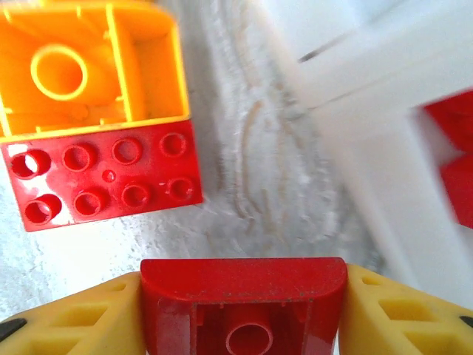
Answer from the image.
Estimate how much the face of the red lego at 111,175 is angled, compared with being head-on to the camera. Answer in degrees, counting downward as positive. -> 11
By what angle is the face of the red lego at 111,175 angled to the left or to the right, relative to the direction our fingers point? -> 12° to the right
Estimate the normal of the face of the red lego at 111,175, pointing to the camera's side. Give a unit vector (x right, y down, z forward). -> (0.20, 0.20, -0.96)
